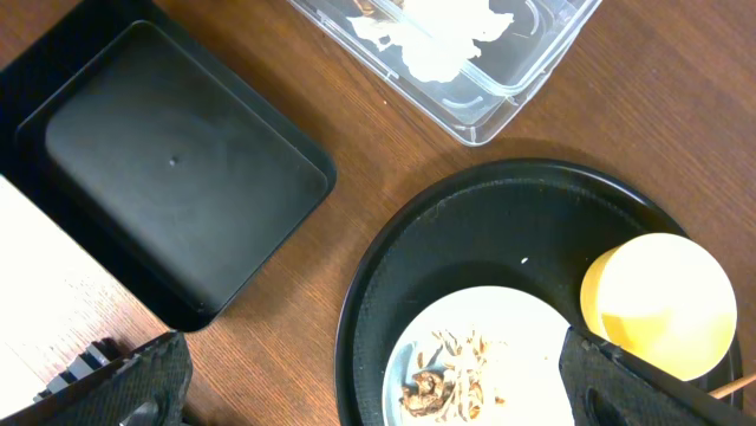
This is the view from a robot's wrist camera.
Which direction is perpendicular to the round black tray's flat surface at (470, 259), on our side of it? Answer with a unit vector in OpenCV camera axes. [0.07, -0.11, -0.99]
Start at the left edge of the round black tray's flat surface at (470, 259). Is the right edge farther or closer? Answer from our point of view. Farther.
